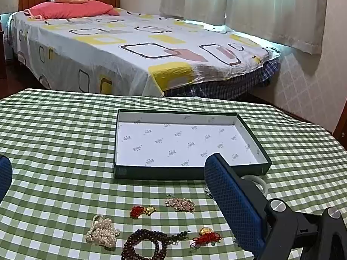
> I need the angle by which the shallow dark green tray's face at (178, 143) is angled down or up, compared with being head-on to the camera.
up by 54°
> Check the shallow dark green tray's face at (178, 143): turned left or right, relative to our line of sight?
right
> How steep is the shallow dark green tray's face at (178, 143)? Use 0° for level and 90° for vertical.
0°
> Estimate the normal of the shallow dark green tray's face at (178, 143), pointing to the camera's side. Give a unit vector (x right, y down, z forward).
[0.16, -0.83, -0.54]
